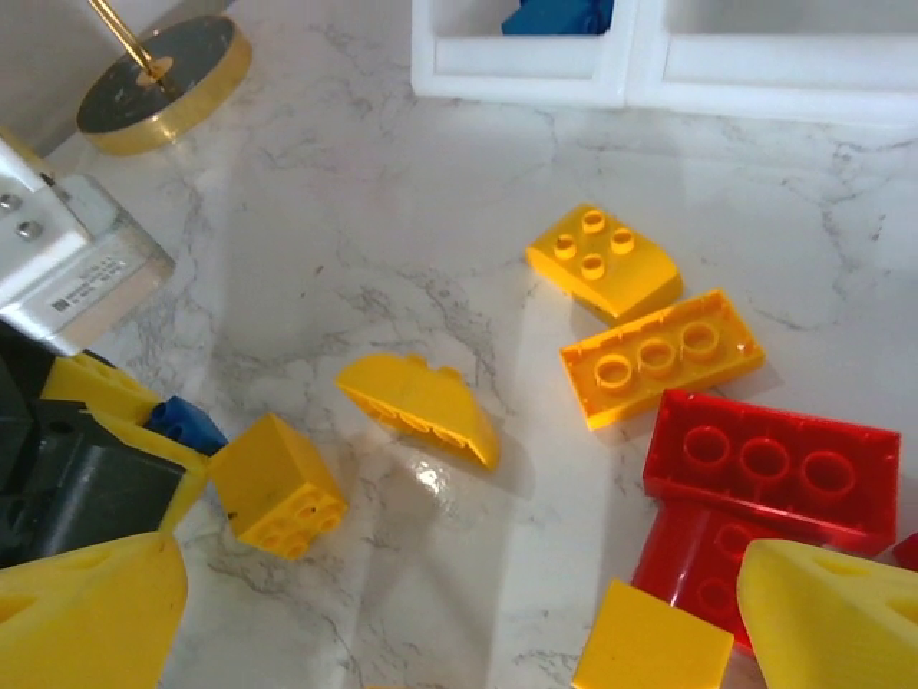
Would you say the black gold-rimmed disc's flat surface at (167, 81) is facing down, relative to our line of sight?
no

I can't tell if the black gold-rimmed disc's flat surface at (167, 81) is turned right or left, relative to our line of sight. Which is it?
left

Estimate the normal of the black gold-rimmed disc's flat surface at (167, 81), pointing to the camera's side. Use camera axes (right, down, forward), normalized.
(-0.31, -0.51, -0.81)

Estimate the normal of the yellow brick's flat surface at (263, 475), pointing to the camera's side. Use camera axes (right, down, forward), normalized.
(-0.30, -0.52, -0.80)

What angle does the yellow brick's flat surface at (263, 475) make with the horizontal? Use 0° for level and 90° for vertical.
1 deg

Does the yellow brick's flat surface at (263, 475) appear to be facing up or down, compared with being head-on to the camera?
up

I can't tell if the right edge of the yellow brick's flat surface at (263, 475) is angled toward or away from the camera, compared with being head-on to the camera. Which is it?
toward

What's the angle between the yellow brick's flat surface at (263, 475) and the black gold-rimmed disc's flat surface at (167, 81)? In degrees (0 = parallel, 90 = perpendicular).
1 deg

